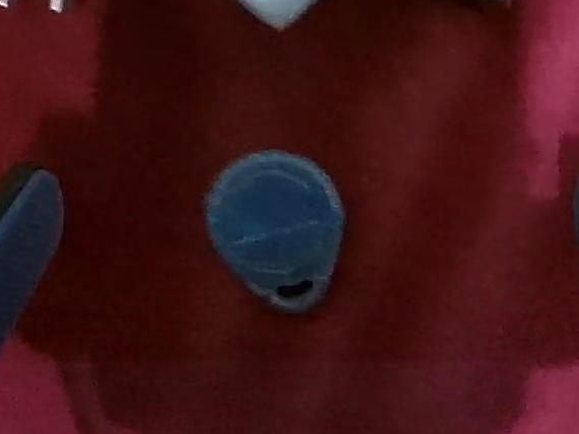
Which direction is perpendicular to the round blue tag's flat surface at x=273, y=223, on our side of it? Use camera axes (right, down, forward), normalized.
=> x=-0.06, y=0.03, z=-1.00
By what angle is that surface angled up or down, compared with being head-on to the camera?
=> Down by 2 deg.
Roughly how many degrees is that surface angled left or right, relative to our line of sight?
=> Left by 5 deg.
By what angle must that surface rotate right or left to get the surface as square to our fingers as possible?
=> 0 deg.
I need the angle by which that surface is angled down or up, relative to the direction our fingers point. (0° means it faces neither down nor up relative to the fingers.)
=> Up by 34 deg.
